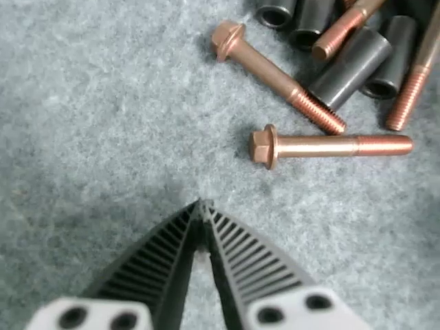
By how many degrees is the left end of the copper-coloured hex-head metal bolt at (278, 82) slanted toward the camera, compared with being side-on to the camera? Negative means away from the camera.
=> -2
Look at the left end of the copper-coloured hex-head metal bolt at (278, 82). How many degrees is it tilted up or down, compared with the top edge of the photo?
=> 39 deg up.
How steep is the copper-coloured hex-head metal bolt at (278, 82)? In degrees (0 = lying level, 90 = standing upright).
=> 4 deg.
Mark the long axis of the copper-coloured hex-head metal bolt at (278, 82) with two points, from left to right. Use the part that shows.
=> (214, 30) and (342, 133)
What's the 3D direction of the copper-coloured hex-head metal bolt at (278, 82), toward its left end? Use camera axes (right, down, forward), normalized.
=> [-0.78, -0.63, 0.01]
